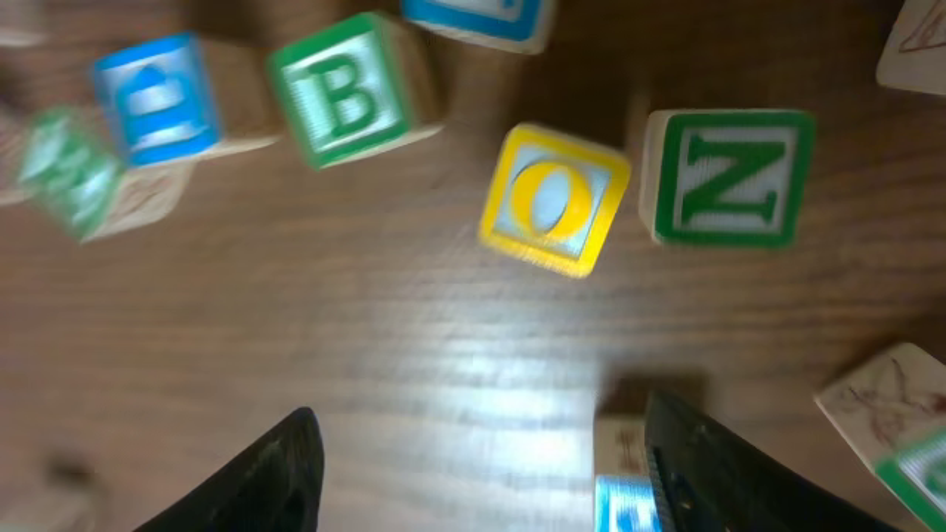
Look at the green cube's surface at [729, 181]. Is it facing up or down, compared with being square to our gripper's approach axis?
up
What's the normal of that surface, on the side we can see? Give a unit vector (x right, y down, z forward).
[-0.23, 0.28, -0.93]
